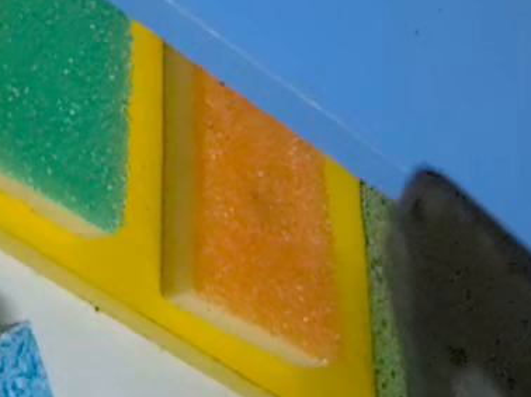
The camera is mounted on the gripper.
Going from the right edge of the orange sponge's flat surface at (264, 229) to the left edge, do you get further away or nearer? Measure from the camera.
Nearer.
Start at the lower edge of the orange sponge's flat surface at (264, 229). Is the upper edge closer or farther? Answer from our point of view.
Farther.
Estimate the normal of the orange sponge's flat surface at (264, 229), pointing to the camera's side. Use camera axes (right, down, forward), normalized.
x=0.75, y=-0.21, z=-0.62
